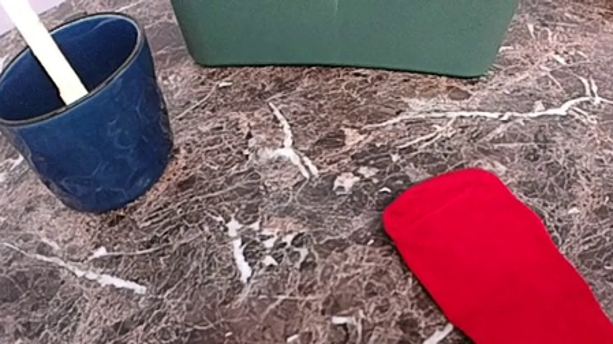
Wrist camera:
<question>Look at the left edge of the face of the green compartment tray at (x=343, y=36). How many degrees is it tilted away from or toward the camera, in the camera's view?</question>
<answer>5 deg away from the camera</answer>
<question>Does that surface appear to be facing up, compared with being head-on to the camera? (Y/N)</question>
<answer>N</answer>
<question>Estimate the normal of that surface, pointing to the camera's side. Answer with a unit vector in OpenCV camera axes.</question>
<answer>(-0.09, 0.83, -0.54)</answer>
